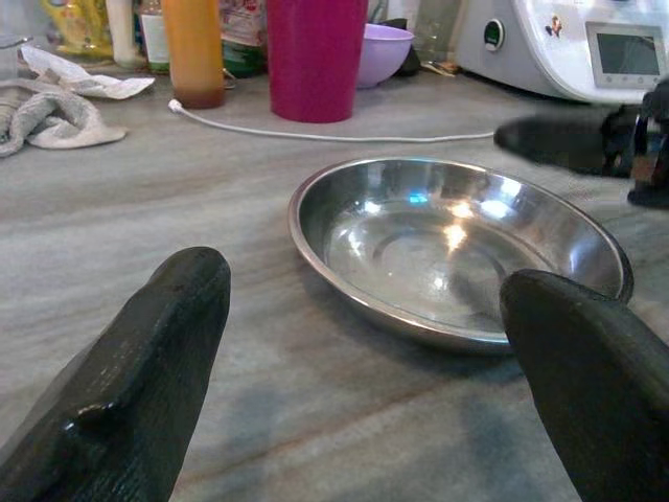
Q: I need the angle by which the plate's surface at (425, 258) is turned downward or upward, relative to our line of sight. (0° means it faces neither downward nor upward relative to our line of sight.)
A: 52° up
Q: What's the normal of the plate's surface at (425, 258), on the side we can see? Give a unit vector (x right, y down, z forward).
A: [0.07, -0.79, -0.61]
